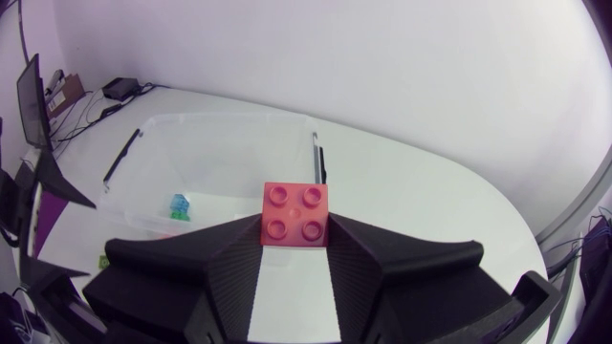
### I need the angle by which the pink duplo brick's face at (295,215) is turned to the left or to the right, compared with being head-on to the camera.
0 degrees

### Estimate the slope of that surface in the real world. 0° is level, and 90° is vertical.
23 degrees

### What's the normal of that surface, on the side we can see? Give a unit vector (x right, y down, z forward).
(0.05, -0.30, -0.95)

